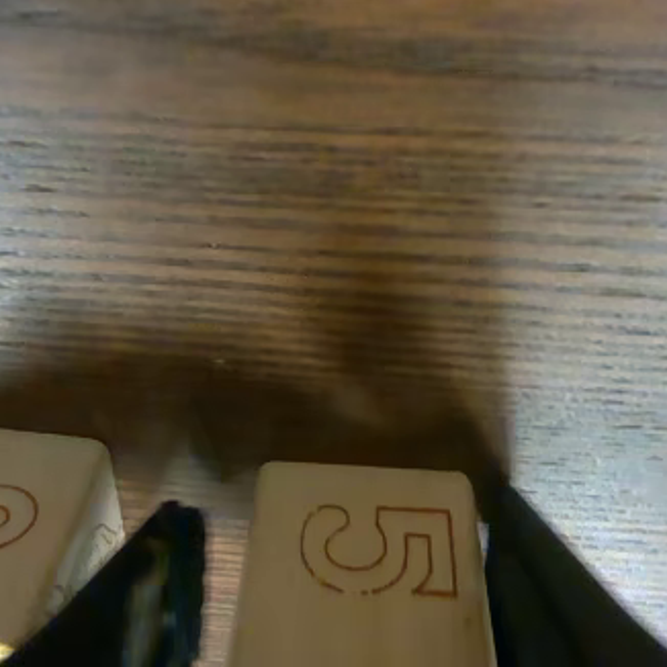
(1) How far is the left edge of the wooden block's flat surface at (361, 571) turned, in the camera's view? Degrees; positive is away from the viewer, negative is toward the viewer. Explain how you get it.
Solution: Normal (right, down, forward): [0.03, -0.78, -0.63]
Result: -4
